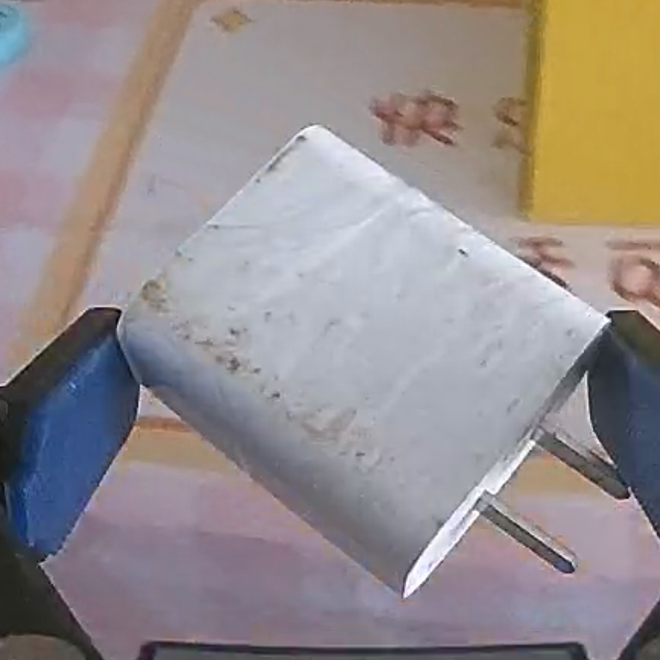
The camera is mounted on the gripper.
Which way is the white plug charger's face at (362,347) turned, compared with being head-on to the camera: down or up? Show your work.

Normal (right, down, forward): [-0.08, -0.32, -0.95]
Result: up

